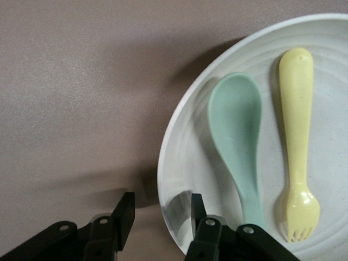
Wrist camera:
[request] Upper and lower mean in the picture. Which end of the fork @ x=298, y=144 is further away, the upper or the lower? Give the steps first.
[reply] Ends: upper x=293, y=48; lower x=302, y=245
Axis, lower to upper (right, down, forward): x=-0.21, y=-0.94, z=-0.26
Result: The lower end
